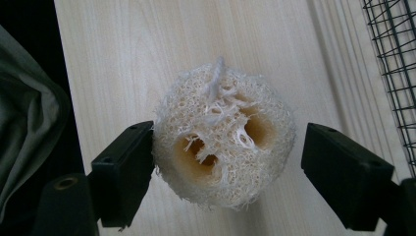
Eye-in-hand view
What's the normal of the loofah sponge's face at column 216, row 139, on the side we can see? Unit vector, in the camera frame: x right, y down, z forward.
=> [-0.04, 0.18, -0.98]
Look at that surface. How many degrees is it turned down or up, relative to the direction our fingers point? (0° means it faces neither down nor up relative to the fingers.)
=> Up by 8 degrees.
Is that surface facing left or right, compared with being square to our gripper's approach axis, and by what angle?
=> Left by 3 degrees.
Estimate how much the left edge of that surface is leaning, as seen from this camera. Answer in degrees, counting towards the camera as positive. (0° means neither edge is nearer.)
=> 0
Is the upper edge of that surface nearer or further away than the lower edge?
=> Nearer.
